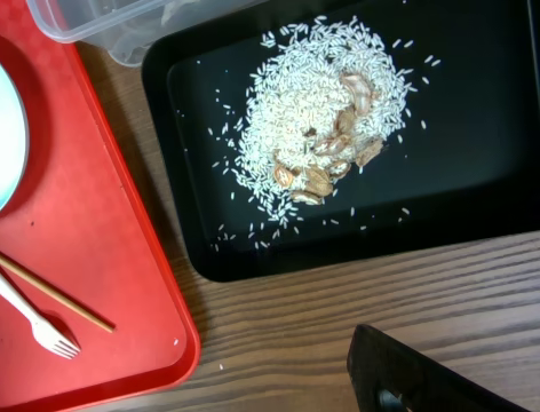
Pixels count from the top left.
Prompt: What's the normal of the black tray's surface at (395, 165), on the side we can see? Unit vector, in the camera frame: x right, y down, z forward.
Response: [0.02, 0.19, -0.98]

